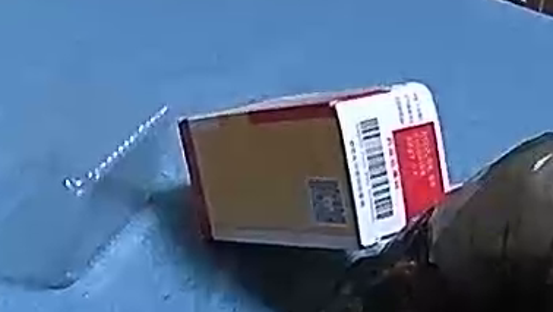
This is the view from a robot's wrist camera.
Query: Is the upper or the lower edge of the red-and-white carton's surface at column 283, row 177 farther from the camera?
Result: lower
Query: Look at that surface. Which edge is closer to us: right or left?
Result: right
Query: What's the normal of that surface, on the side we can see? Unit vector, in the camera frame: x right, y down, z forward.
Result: [-0.73, 0.22, -0.65]
